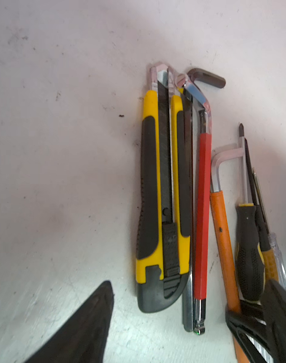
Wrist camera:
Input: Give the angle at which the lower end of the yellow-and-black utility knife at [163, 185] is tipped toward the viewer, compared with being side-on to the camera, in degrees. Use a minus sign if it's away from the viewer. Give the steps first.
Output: Ends: lower [164, 311]; upper [163, 63]
Axis, upper to lower (right, down, forward): x=0.00, y=1.00, z=-0.07
Result: 4
